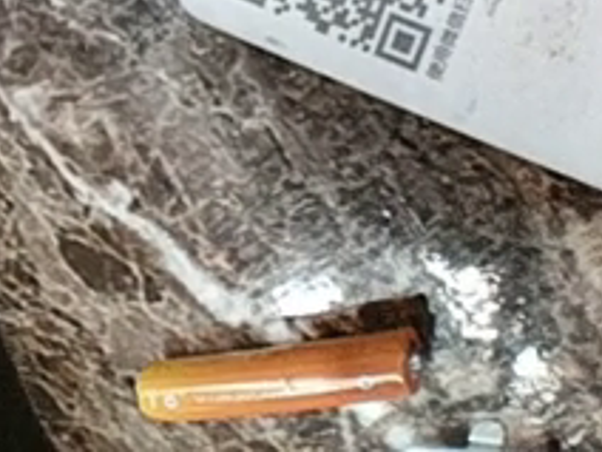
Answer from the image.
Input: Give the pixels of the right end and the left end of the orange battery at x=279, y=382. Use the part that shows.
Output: x=420, y=361 and x=137, y=395
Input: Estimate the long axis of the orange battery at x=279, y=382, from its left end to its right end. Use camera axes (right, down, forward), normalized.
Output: x=0.92, y=-0.17, z=-0.36
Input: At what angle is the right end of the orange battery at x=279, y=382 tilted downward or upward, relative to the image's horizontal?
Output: Upward by 7 deg.
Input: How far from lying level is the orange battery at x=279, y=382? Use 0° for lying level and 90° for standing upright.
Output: 0 deg.
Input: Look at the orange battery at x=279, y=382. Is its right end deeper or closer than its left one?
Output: Closer.
